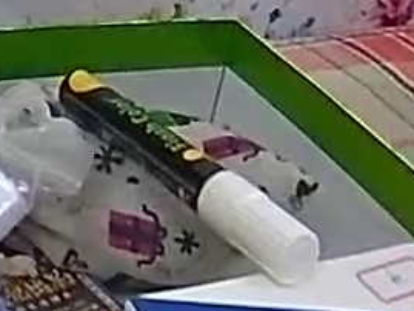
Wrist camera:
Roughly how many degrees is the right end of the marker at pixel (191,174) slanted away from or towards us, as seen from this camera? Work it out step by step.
Ends: right (314,273); left (63,79)
Axis, left to right (right, down, forward): [0.57, 0.39, -0.73]
Result: towards us by 48 degrees
